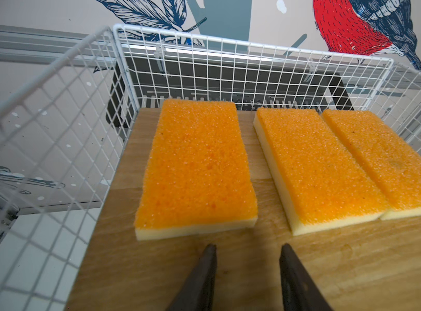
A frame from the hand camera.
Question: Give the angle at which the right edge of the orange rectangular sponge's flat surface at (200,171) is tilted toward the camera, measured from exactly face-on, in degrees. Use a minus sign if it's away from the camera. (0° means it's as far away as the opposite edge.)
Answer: 4

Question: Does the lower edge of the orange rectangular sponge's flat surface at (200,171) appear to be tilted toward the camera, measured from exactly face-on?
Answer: Yes

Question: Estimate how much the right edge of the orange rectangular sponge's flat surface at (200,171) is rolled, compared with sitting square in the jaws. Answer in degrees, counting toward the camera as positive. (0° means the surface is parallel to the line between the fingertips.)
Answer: -8

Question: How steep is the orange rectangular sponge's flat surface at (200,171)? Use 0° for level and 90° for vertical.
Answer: 2 deg

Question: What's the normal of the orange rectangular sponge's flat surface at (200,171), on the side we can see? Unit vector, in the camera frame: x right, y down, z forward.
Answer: [0.00, -0.67, -0.74]

